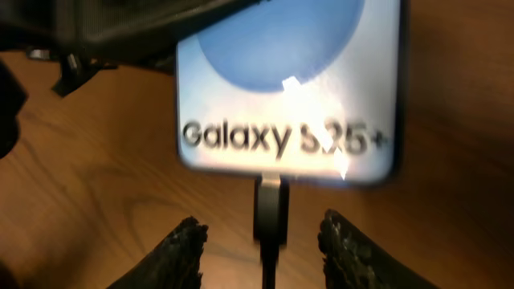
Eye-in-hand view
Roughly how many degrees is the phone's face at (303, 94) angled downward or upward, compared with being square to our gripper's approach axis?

Up by 22 degrees

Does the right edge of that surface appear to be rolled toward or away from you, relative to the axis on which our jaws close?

Toward

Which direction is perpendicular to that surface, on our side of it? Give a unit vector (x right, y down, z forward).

x=-0.30, y=0.05, z=-0.95

